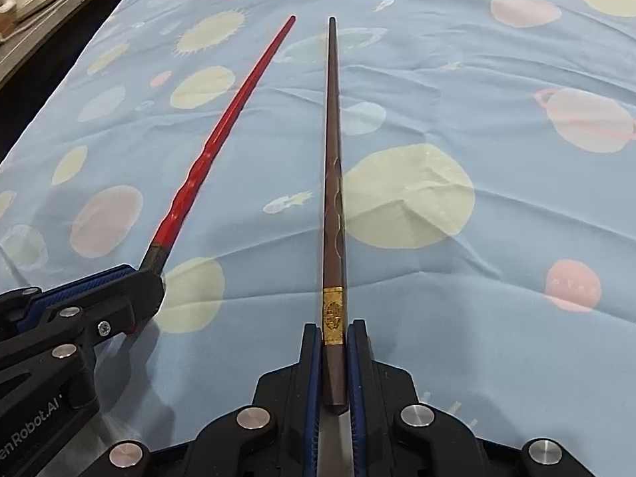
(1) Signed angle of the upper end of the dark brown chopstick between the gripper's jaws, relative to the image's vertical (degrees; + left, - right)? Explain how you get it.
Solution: Ends: upper column 332, row 17; lower column 334, row 414
Result: 0
